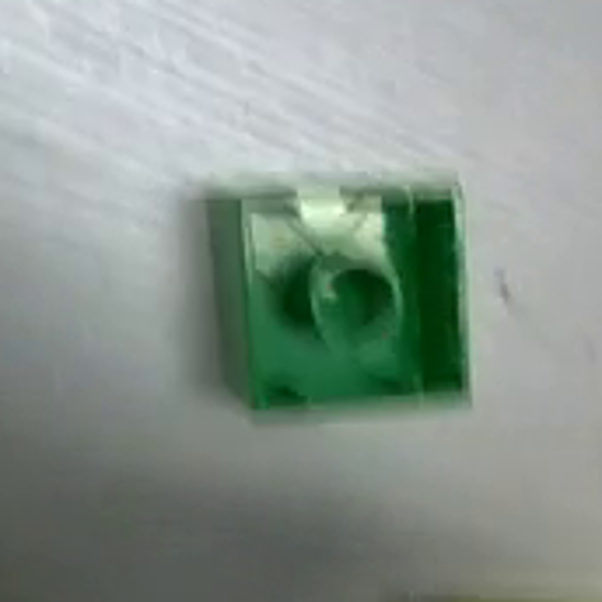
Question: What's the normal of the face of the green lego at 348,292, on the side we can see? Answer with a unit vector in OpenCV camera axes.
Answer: [0.21, 0.11, -0.97]

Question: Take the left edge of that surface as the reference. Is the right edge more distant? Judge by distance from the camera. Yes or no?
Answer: yes

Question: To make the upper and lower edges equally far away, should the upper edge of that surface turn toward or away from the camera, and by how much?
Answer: turn it 6° away from the camera

